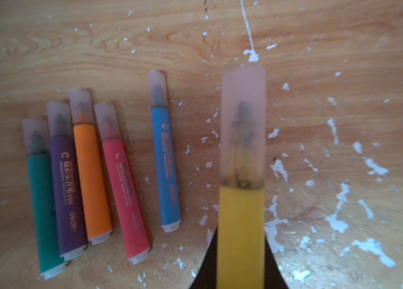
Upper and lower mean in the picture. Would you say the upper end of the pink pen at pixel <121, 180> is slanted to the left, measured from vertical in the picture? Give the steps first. Ends: upper <101, 103>; lower <141, 261>
Result: Yes
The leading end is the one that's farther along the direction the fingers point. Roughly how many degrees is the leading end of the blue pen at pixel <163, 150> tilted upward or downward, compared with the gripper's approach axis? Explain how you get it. Ends: upper <155, 70>; lower <172, 231>
Axis, lower to upper (right, down, forward): x=-0.16, y=-0.96, z=0.23
Fingers: x=0.17, y=-0.47, z=0.86
Result: Upward by 50°
